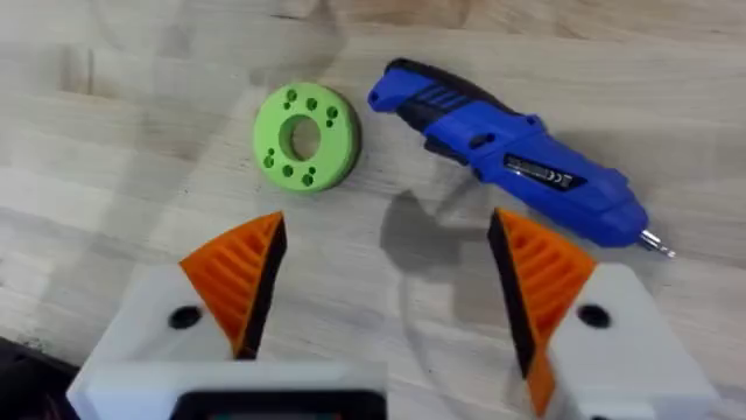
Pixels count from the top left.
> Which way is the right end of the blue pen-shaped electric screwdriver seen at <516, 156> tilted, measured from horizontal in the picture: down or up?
Down.
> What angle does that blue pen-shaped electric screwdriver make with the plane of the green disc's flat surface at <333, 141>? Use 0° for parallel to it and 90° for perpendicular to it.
1 degree.
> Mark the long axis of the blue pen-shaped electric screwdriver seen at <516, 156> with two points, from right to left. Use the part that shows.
<671, 257> and <383, 70>
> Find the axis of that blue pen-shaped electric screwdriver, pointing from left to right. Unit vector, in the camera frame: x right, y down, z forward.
x=0.78, y=0.58, z=-0.22
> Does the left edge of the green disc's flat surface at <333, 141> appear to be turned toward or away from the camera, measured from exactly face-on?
Away from the camera.
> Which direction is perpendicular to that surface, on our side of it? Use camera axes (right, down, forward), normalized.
x=-0.30, y=0.07, z=-0.95
